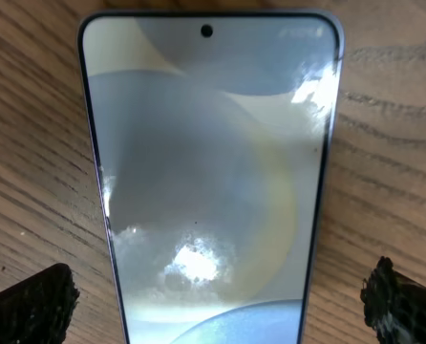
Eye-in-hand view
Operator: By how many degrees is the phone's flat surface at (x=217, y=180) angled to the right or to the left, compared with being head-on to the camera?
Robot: To the left by 4°
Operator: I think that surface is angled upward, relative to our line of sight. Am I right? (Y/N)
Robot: N
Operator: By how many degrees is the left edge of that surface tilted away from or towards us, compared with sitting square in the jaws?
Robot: Away from us by 2°
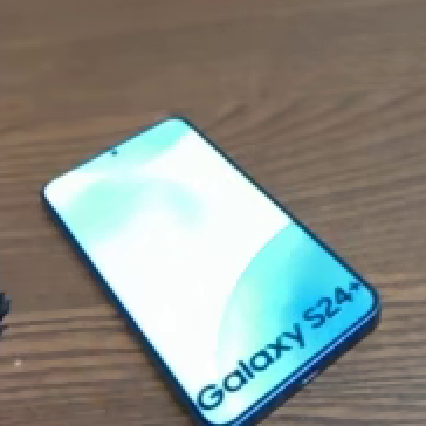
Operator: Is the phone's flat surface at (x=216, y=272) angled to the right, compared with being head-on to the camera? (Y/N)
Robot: N
